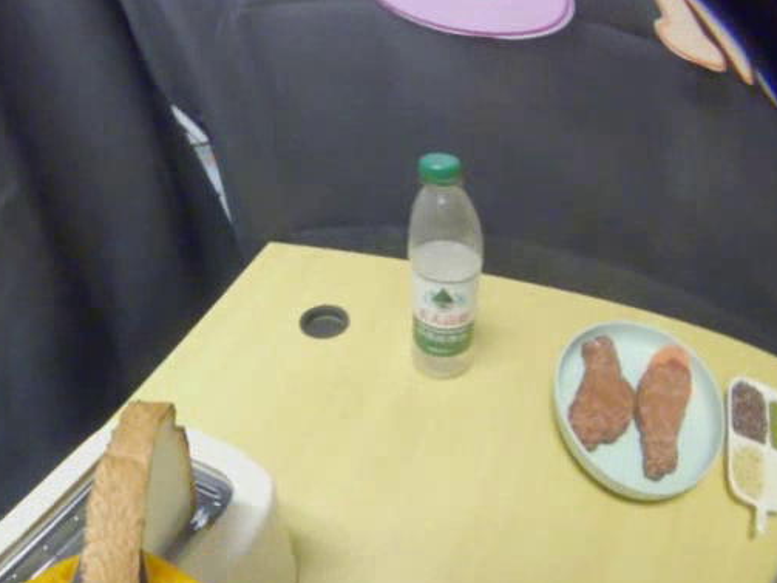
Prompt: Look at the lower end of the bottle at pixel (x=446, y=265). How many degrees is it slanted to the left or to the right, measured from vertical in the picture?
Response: 0°

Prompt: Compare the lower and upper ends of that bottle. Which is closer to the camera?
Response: upper

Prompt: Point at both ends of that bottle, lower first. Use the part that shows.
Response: (x=439, y=377) and (x=439, y=153)

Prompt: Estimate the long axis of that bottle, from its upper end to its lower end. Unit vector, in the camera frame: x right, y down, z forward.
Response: x=0.02, y=0.87, z=0.49

